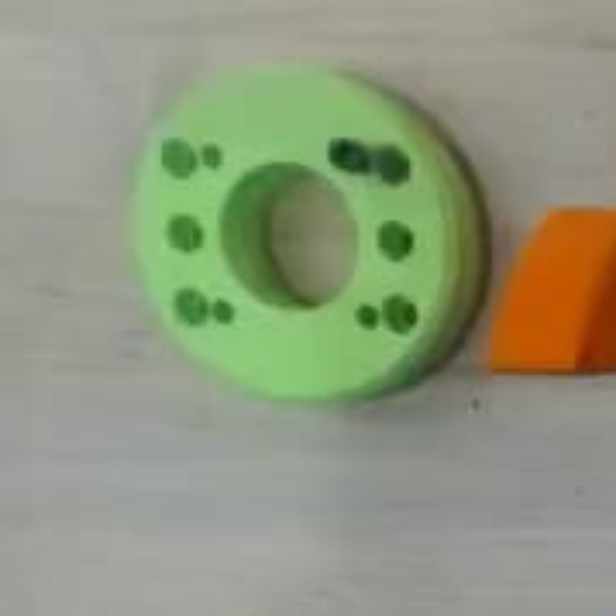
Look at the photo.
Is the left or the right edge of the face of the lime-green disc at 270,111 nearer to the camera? Right.
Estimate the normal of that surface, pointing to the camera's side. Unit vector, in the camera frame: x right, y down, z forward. [-0.49, 0.00, -0.87]
